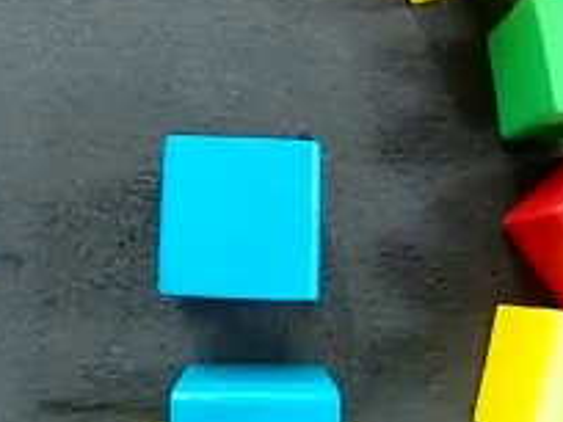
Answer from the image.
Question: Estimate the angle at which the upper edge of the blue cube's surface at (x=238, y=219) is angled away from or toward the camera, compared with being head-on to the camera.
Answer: 6 degrees away.

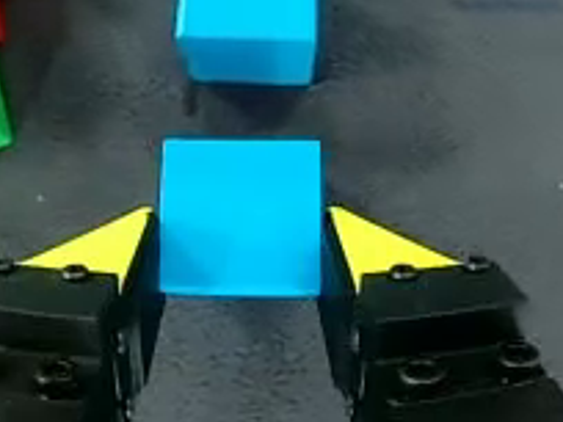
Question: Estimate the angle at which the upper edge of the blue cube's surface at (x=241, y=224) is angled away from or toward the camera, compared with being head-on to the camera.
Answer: 7 degrees away.

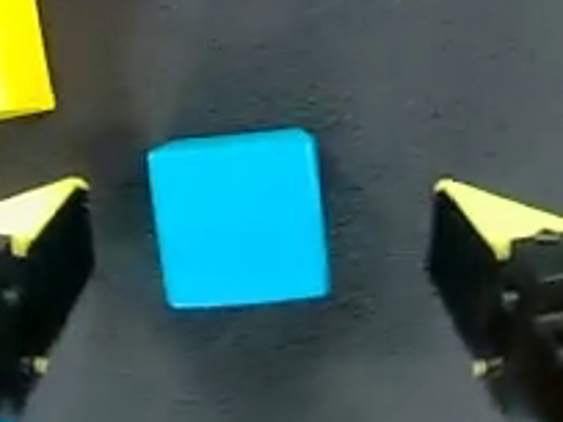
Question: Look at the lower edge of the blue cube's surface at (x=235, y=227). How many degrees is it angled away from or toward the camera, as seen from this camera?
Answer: 13 degrees away.

